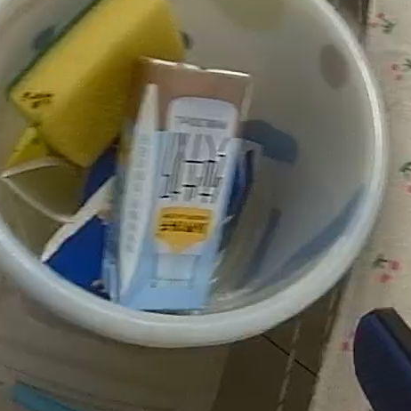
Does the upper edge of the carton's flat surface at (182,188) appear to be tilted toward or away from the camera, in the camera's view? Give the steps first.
Normal (right, down, forward): x=0.38, y=0.33, z=-0.86
Result: Toward.
